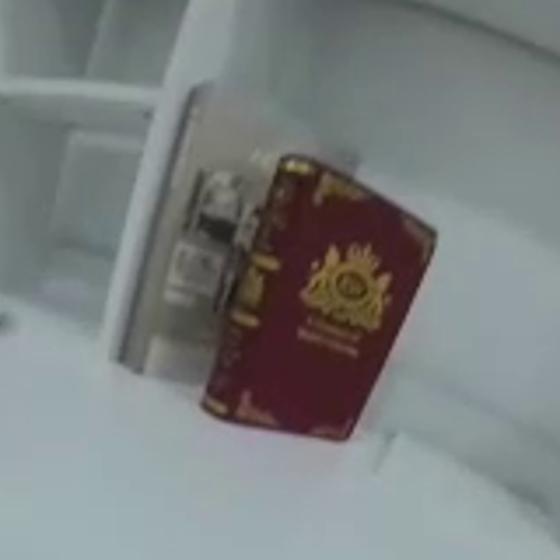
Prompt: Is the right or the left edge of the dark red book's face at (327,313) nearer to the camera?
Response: The left edge

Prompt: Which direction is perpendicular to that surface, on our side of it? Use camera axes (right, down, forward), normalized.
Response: x=0.52, y=0.17, z=-0.84

